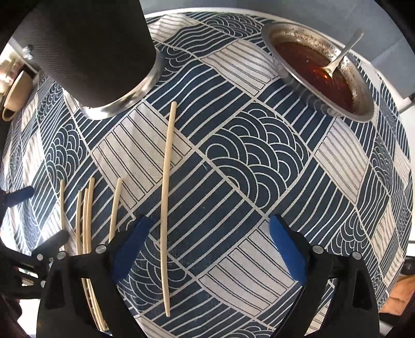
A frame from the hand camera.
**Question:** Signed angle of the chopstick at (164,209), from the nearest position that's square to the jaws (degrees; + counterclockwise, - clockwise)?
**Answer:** -2

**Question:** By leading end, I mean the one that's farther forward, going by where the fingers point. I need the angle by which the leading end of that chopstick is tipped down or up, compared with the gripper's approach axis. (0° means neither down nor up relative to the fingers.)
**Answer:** up by 66 degrees

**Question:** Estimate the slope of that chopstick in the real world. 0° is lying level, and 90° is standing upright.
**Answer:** 0 degrees

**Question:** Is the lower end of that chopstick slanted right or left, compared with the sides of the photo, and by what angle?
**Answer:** left by 2 degrees

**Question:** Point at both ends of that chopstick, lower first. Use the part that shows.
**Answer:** (167,316) and (174,101)

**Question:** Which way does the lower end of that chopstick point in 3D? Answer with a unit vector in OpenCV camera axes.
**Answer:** [-0.04, 0.98, -0.19]

